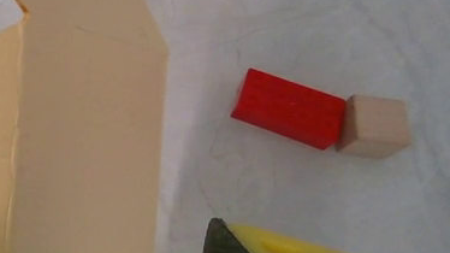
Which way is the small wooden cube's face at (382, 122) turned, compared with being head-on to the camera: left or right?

right

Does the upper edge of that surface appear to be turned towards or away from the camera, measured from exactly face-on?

away

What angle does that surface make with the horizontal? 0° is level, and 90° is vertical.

1 deg

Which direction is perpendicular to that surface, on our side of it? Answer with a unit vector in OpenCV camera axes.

[0.22, -0.33, -0.92]

